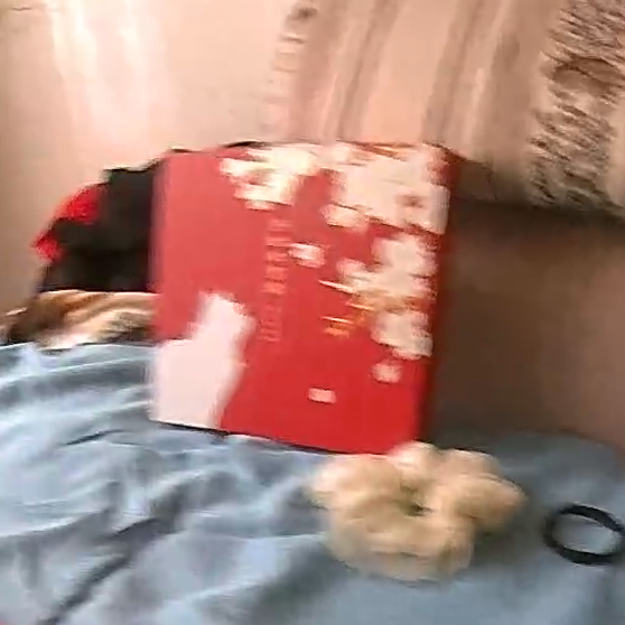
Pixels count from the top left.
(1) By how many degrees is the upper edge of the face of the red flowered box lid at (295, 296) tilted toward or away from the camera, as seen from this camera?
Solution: 0 degrees
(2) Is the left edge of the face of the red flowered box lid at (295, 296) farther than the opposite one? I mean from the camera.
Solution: yep
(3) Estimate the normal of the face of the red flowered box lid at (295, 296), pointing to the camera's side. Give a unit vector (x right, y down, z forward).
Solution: (-0.46, 0.02, -0.89)
